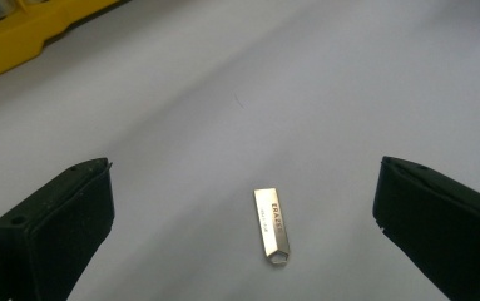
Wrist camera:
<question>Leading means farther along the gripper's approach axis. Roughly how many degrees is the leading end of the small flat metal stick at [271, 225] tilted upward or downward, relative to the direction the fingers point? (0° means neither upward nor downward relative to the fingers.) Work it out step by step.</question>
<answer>Ends: upper [263, 188]; lower [280, 265]
Axis, lower to upper (right, down, forward): x=-0.15, y=-0.85, z=0.51
Fingers: x=-0.09, y=-0.30, z=0.95
Result: 41 deg up</answer>
